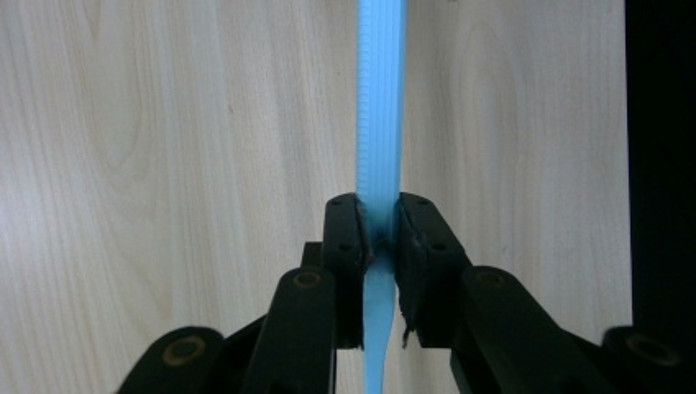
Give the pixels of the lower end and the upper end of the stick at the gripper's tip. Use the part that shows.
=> <379, 393> and <377, 0>
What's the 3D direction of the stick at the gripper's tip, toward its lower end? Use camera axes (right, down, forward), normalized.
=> (0.03, 0.96, 0.28)
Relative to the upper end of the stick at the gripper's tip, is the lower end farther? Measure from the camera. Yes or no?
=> yes
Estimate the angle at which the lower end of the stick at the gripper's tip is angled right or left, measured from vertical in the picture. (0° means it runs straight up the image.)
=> 0°
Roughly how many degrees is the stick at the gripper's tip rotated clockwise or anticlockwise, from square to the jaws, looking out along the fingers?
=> anticlockwise by 2°
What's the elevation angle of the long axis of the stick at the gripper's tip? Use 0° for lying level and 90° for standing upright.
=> 10°
